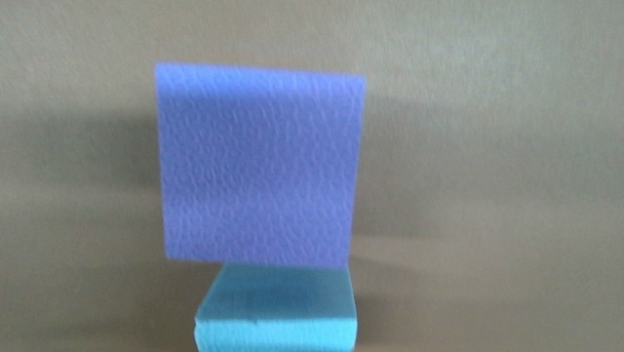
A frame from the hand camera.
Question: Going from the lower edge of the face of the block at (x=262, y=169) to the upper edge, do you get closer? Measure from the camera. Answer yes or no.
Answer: Yes

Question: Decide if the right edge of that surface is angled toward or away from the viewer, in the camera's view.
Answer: Toward

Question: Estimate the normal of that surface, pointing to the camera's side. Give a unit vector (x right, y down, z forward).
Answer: [-0.07, 0.19, -0.98]

